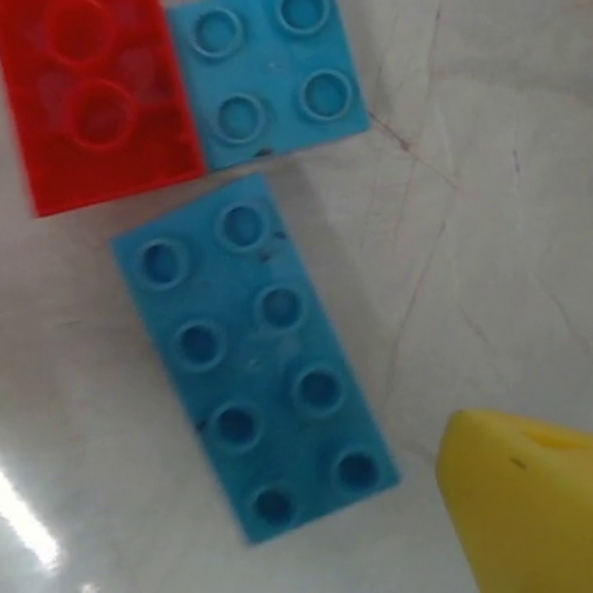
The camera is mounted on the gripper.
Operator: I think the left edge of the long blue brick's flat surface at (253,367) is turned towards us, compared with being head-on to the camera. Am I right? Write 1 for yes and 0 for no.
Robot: 1
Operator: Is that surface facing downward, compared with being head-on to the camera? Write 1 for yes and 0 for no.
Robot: 1
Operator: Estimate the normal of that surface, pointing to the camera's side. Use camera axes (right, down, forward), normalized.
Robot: [0.24, 0.10, -0.97]
